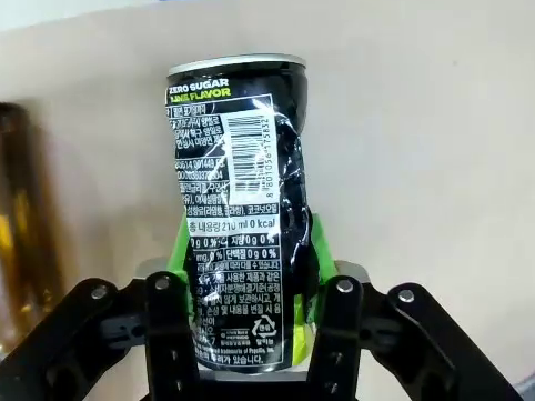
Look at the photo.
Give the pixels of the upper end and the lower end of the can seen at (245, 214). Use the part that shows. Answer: (239, 55) and (247, 372)
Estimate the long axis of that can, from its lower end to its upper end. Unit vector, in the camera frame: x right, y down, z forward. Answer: [-0.02, -0.99, -0.13]
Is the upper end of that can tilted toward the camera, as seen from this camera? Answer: yes
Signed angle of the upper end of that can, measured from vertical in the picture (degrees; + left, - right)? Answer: 1
